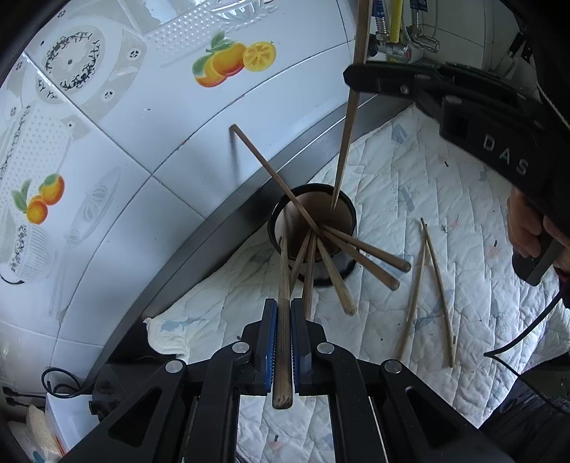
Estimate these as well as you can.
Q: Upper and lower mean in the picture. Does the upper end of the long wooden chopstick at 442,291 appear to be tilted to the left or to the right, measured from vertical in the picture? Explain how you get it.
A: Ends: upper 420,217; lower 452,367
Result: to the left
